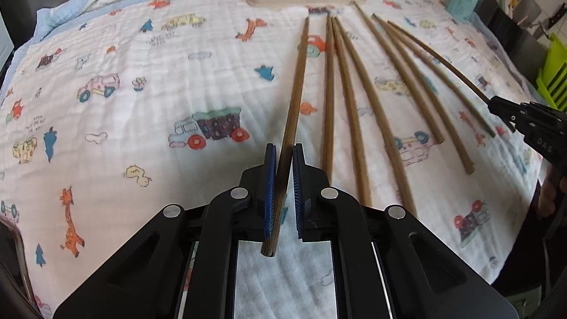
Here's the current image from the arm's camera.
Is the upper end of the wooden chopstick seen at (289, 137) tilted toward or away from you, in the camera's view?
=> away from me
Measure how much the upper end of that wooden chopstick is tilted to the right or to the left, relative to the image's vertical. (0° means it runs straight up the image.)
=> 9° to the right
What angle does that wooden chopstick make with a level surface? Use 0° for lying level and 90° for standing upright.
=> 1°
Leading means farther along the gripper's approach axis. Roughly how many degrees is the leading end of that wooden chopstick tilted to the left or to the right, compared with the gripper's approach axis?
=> 10° to the right
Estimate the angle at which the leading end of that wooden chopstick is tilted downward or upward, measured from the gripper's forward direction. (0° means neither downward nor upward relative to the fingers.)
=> 32° upward
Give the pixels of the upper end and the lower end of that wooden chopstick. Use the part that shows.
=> (307, 16) and (269, 256)
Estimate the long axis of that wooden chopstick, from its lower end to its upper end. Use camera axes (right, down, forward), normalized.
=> [0.15, -0.89, 0.43]
